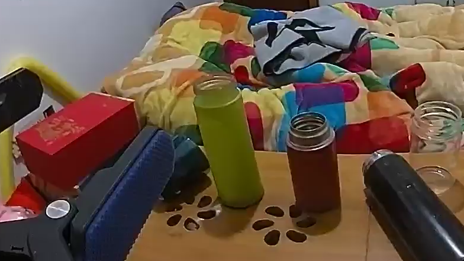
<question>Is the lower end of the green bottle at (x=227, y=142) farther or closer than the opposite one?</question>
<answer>Farther.</answer>
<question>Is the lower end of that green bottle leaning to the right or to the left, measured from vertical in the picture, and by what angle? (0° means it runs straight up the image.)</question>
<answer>Right by 15 degrees.</answer>
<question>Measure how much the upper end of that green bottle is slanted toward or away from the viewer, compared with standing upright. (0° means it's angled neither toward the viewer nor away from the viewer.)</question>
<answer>Away by 3 degrees.</answer>
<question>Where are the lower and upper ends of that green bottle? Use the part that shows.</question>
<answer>(x=245, y=207) and (x=211, y=75)</answer>
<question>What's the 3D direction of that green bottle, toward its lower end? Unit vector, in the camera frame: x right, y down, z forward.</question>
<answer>[0.20, 0.86, 0.48]</answer>
